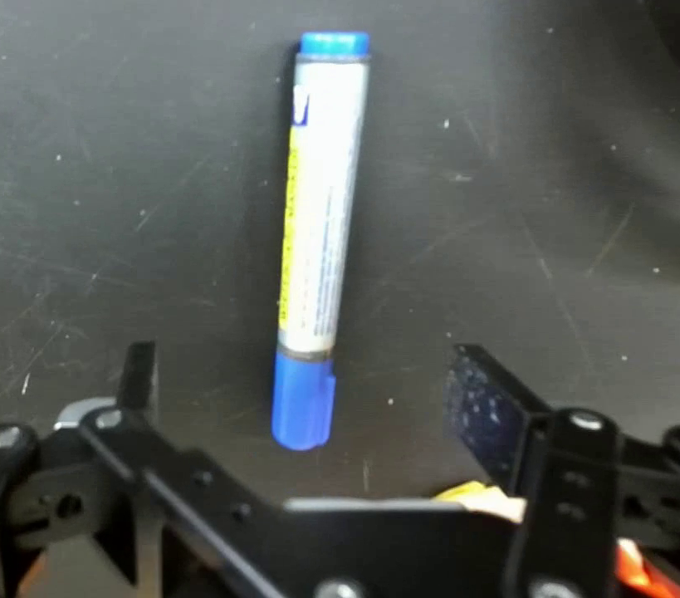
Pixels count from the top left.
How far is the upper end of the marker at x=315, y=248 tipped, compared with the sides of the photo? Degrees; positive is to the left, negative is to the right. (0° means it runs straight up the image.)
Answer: -5
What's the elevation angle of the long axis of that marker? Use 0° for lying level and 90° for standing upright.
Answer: 2 deg
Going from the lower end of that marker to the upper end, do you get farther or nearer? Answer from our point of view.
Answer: Nearer
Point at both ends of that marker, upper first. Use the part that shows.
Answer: x=334, y=32 and x=297, y=450
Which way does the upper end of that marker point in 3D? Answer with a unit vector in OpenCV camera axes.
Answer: [0.10, -0.89, -0.44]
